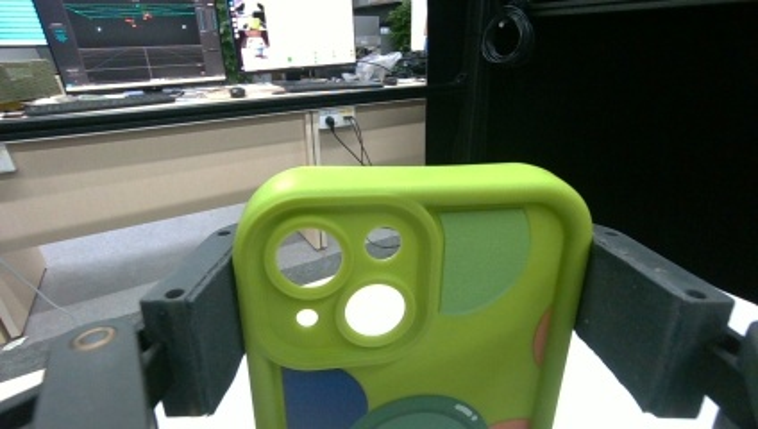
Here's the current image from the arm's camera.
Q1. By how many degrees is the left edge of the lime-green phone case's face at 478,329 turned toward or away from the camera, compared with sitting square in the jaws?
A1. Toward by 6 deg.

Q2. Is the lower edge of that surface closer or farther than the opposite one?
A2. Farther.

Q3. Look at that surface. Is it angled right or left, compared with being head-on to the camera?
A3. Right.

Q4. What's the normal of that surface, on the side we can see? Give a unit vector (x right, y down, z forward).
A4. x=0.10, y=0.27, z=-0.96

